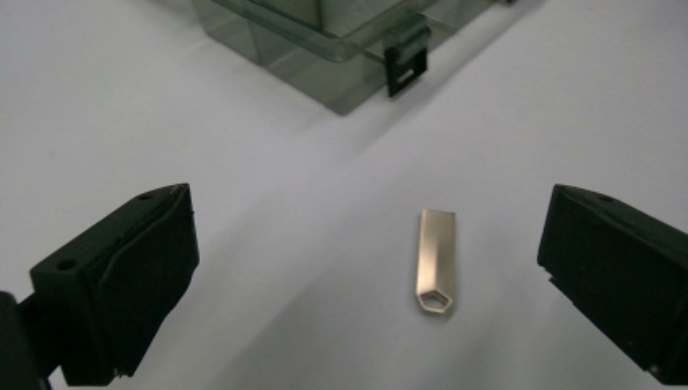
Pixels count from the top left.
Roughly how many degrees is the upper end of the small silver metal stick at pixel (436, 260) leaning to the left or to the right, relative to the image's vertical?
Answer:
4° to the right.
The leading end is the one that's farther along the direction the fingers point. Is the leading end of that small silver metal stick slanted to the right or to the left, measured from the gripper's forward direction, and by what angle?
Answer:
14° to the right.
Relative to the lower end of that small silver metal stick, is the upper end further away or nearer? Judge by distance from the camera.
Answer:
Further away.
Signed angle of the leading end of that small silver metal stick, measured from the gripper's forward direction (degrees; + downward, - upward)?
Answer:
-33
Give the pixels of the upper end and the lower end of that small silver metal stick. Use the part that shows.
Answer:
(440, 209) and (433, 313)
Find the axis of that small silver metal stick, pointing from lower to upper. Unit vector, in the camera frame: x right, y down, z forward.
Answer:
(0.21, -0.77, 0.60)
